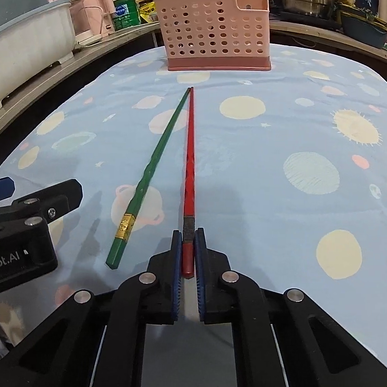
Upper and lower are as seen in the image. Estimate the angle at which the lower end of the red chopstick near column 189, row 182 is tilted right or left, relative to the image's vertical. 1 deg left
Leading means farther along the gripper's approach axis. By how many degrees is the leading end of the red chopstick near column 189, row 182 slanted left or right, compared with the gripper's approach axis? 1 deg right
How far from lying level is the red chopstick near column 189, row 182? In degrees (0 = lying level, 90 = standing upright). 2 deg
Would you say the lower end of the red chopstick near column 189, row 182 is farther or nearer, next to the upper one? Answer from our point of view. nearer
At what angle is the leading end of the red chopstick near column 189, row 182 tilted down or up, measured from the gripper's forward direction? 34 deg up
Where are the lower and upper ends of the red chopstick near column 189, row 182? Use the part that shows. column 187, row 278 and column 192, row 87
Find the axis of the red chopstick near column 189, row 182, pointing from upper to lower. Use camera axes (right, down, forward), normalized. x=-0.01, y=0.78, z=-0.63
